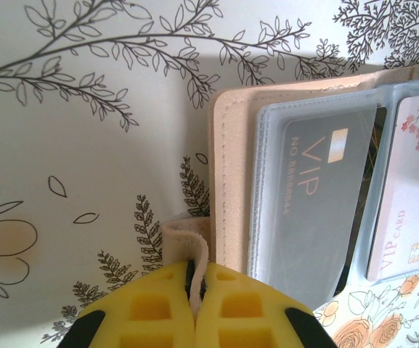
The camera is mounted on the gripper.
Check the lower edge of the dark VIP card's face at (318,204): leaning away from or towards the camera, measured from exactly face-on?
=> Away
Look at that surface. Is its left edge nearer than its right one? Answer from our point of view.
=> Yes
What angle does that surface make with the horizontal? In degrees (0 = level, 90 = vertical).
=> 3°
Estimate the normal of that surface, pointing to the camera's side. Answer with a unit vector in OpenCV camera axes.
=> x=0.50, y=0.32, z=-0.80
